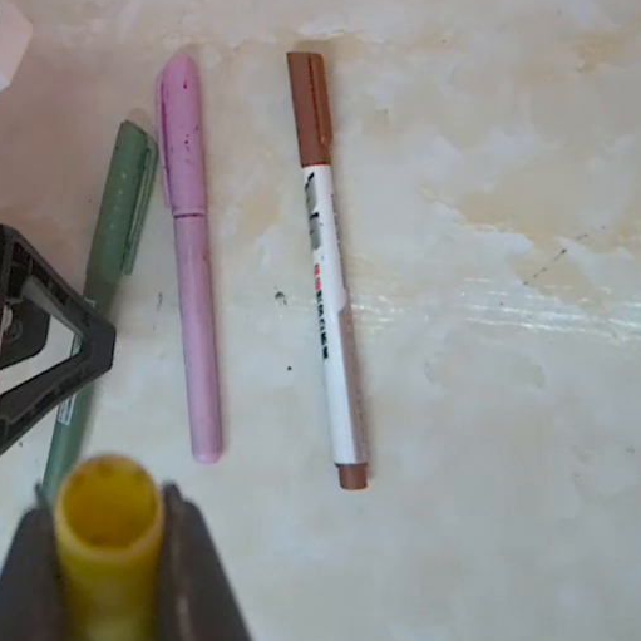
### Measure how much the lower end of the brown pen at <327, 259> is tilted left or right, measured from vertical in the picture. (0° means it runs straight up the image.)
6° right

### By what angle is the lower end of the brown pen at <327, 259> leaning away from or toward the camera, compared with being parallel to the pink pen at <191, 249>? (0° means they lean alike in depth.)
1° toward the camera

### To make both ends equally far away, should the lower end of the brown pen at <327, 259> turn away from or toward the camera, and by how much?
Turn it 3° away from the camera

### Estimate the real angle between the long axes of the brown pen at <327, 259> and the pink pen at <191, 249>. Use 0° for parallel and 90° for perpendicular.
1°

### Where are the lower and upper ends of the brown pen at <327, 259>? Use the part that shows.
<354, 489> and <304, 51>

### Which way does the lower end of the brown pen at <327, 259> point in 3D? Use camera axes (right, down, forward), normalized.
x=0.08, y=1.00, z=0.01

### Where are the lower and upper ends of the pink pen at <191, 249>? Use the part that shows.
<208, 463> and <176, 53>

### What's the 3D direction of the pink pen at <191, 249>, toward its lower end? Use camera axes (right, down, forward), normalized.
x=0.09, y=1.00, z=0.02

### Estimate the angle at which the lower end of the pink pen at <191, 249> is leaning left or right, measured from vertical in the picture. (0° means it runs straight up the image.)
5° right

